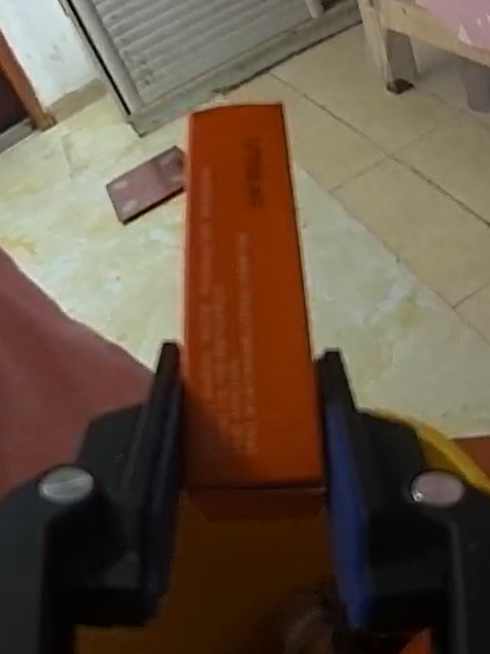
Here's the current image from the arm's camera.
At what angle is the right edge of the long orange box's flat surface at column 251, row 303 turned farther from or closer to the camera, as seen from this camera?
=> closer by 6°
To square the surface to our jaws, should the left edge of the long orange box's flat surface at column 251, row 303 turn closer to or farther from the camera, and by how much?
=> turn it closer to the camera by 5°
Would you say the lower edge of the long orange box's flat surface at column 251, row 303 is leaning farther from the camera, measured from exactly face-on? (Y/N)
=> N
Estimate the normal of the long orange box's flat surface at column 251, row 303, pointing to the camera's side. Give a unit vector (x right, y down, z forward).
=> [-0.10, -0.48, -0.87]
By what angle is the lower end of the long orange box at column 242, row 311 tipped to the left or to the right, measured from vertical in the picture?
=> right by 4°
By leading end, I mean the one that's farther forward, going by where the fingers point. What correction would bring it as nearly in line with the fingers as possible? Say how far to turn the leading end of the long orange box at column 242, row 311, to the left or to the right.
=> turn it right by 5°
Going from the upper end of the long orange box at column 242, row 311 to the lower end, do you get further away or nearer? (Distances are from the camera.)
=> nearer
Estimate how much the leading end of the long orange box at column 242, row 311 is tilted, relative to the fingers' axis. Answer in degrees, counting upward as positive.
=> 36
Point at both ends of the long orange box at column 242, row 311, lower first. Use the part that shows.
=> column 257, row 515 and column 228, row 106
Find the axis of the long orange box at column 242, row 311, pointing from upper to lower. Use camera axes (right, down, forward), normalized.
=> [0.06, 0.87, -0.49]
